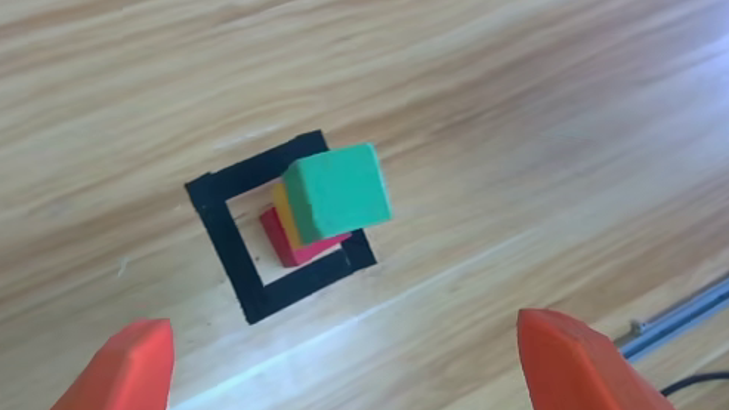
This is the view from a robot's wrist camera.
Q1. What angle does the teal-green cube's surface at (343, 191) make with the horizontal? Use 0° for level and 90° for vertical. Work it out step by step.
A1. Normal (right, down, forward): x=0.35, y=-0.02, z=-0.93
Up: x=0.34, y=-0.15, z=-0.93
Result: 8 degrees

